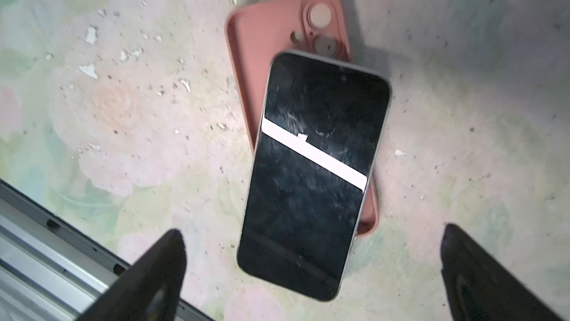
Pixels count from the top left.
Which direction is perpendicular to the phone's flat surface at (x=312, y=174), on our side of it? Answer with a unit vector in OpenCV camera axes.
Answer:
x=-0.27, y=0.41, z=-0.87
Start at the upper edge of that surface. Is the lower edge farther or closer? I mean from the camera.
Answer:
Farther.
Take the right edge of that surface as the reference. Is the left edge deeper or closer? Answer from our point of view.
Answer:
Deeper.
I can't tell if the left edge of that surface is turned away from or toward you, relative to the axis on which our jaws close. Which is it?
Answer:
Away from me.
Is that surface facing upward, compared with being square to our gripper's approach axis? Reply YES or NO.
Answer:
YES
